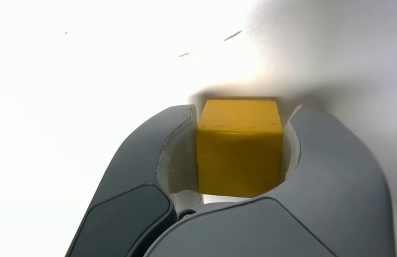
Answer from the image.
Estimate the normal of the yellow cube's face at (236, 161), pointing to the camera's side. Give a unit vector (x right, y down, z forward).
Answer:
[-0.16, 0.43, -0.89]
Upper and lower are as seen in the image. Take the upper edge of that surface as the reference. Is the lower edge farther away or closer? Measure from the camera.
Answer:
Farther away
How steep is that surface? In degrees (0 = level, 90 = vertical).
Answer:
2°
